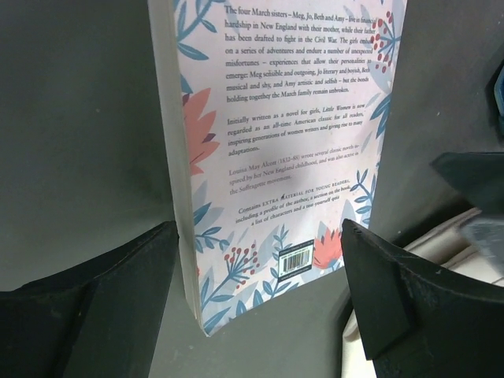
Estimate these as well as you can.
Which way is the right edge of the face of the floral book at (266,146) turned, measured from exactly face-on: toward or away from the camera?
away
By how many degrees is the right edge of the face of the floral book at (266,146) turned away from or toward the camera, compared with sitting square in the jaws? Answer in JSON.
{"direction": "away", "degrees": 32}
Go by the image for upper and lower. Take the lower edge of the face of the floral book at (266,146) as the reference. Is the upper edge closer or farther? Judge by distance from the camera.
closer
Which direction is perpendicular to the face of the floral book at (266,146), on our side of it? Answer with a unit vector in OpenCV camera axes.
[0.51, 0.34, -0.79]
